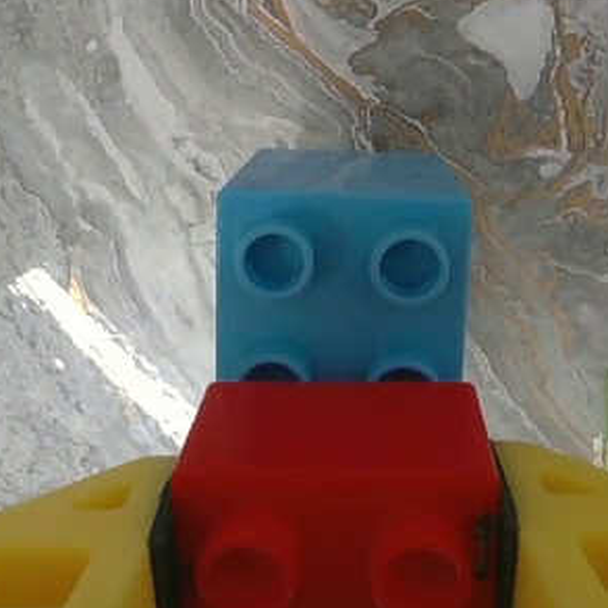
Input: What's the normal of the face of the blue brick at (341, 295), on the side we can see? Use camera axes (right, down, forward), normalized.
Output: (-0.08, 0.27, -0.96)
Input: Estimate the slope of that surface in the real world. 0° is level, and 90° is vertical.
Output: 3 degrees
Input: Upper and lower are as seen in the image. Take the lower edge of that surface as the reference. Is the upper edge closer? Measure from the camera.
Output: Yep
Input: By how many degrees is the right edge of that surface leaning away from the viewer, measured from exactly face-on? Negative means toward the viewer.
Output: -2
